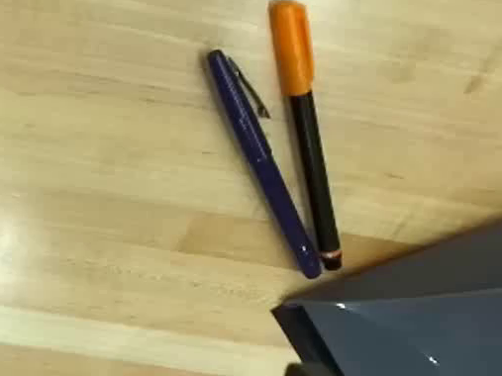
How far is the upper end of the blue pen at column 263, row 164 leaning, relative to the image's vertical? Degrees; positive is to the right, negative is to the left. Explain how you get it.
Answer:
Ends: upper column 211, row 51; lower column 315, row 277
Result: -25
